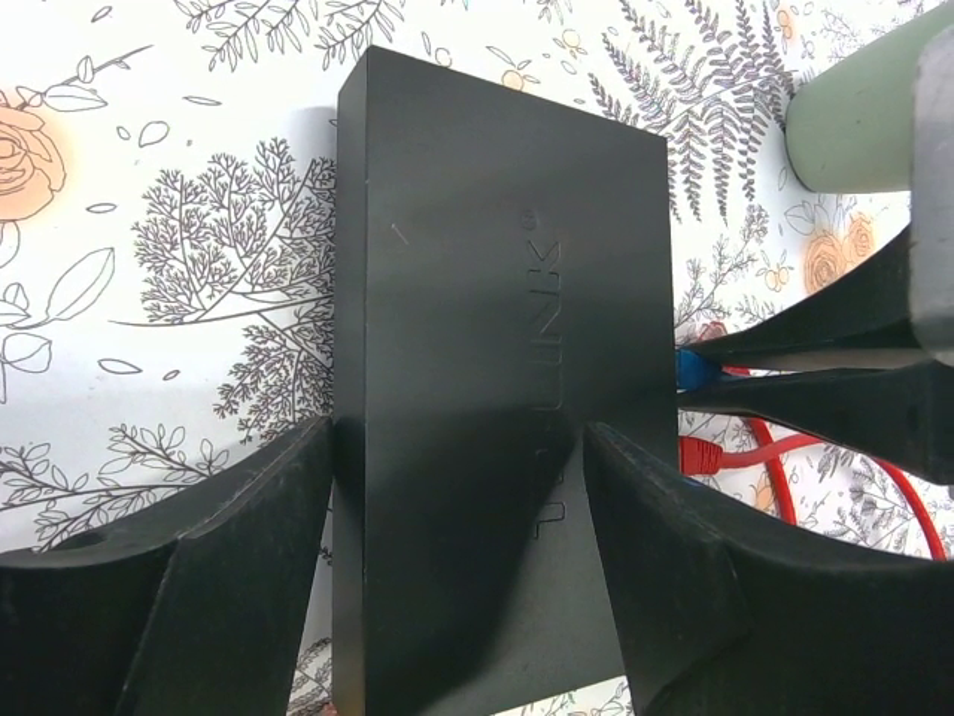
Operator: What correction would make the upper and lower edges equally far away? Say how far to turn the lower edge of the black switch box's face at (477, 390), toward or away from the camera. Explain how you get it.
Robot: Normal (right, down, forward): [0.51, -0.08, -0.86]
Result: Turn it 2 degrees away from the camera
